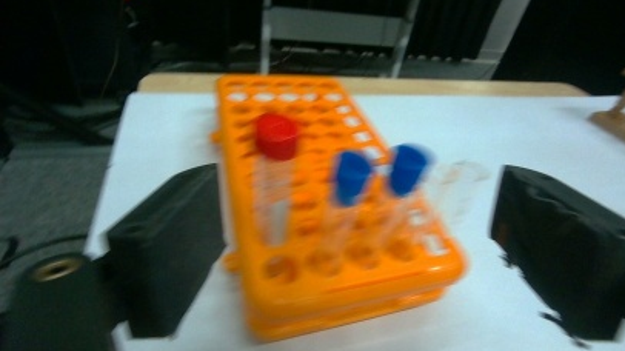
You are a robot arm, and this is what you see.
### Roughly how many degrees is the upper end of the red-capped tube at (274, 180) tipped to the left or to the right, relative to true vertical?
1° left

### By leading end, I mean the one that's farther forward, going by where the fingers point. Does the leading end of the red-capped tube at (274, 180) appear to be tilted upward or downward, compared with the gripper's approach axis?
down

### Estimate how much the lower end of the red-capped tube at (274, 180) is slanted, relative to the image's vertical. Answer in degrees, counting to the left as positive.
3

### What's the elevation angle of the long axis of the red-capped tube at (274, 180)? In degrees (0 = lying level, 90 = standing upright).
86°

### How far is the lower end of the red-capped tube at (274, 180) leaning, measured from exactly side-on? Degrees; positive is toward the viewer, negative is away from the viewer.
-47

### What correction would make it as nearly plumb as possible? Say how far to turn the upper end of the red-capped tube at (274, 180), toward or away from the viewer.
turn it 4° away from the viewer

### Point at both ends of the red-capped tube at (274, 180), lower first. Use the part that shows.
(270, 245) and (277, 115)

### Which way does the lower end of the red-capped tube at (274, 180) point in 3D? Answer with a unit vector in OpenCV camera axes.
x=-0.12, y=0.71, z=0.69

